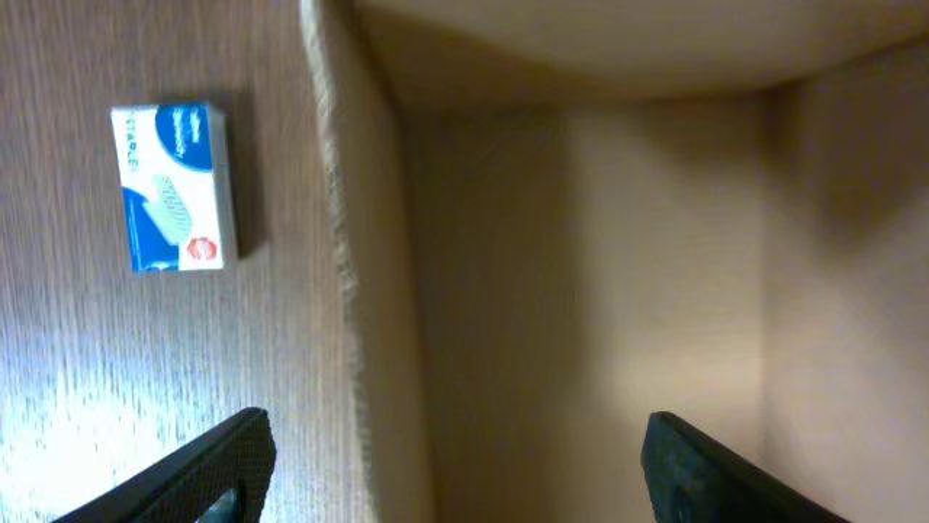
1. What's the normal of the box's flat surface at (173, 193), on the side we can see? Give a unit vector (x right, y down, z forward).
x=0.07, y=0.12, z=-0.99
